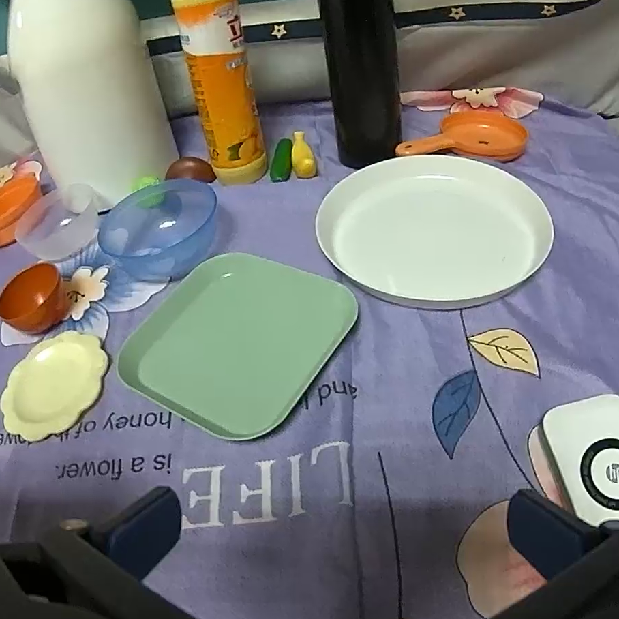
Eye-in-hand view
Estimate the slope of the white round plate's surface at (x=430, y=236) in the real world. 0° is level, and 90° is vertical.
1°
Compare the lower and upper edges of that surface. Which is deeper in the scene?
Upper
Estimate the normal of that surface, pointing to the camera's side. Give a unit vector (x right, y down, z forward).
[-0.15, -0.66, -0.73]
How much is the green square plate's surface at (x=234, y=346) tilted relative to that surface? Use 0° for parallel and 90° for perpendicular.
1°
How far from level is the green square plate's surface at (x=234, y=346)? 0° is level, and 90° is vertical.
0°
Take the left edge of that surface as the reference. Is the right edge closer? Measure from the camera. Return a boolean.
True
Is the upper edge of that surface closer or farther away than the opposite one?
Farther away
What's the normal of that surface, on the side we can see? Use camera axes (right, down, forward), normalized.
[-0.14, -0.67, -0.73]
